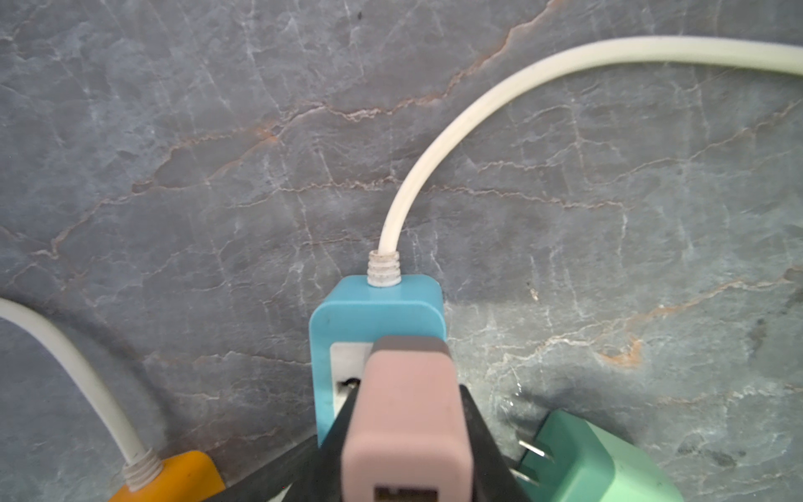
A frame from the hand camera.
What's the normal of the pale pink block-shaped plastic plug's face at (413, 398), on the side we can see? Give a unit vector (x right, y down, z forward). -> (0.01, -0.98, -0.18)
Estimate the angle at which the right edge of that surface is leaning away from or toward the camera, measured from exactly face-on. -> 2° away
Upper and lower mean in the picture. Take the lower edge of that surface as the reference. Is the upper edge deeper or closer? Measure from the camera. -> deeper
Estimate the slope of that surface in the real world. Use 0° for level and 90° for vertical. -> 90°
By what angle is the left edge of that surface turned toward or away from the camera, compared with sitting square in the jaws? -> 1° toward
